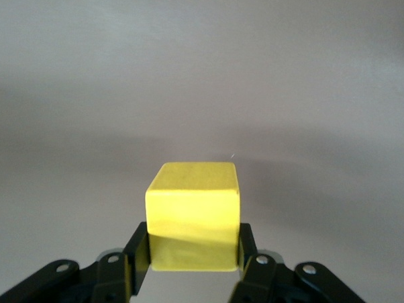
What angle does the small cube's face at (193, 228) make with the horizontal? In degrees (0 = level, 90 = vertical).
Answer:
4°.
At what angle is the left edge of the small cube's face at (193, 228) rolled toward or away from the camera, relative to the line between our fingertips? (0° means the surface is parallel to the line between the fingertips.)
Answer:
Away by 1°.
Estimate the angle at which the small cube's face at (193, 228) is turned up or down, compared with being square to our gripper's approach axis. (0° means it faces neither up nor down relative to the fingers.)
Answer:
Down by 4°.
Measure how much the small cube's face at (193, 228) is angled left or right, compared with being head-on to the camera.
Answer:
Left by 5°.
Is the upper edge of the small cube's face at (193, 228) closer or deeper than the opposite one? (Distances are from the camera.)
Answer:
Closer.
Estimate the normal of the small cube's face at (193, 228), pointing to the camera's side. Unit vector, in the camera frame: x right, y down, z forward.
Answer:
(-0.05, 0.22, -0.97)
